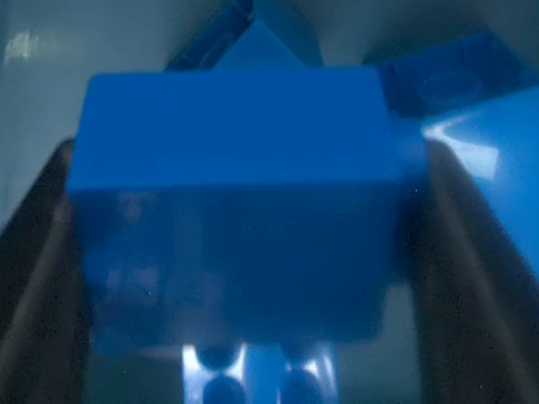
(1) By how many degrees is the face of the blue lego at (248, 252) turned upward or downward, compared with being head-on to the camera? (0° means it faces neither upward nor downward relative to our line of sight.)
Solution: Downward by 49 deg
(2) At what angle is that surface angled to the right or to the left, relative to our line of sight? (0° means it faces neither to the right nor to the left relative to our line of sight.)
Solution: To the right by 5 deg
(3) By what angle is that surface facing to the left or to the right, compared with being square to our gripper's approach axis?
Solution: To the right by 3 deg
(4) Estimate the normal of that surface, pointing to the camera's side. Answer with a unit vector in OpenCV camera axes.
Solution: x=0.08, y=0.71, z=-0.70
